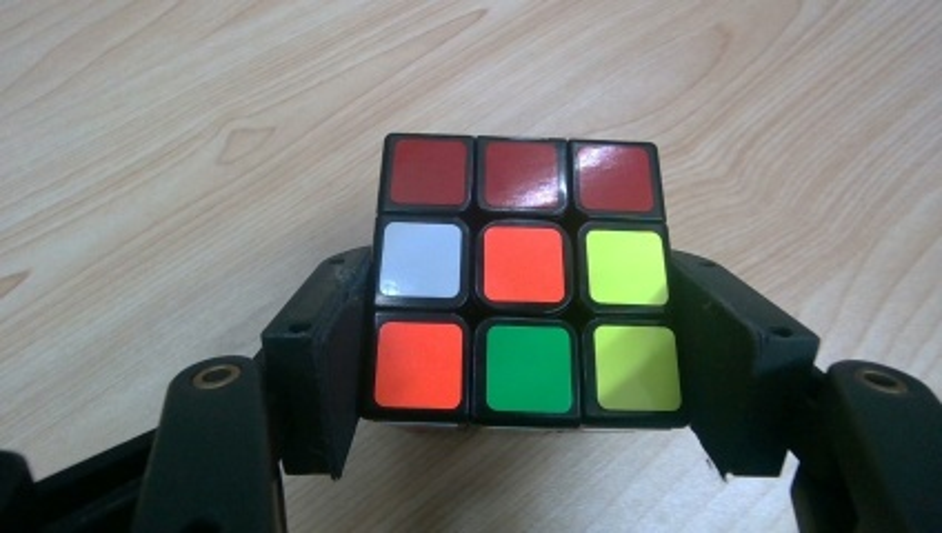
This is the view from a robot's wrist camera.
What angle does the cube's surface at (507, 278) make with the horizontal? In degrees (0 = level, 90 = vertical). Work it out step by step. Normal (right, down, forward): [0.01, -0.33, -0.94]
Up: [0.05, -0.33, -0.94]
Result: 2 degrees
